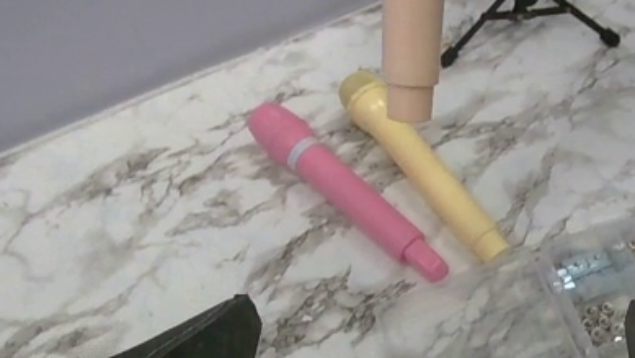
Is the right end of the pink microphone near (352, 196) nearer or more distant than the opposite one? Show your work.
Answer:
Ends: right (444, 276); left (254, 111)
Axis, left to right (right, down, forward): [0.65, 0.58, -0.49]
Result: nearer
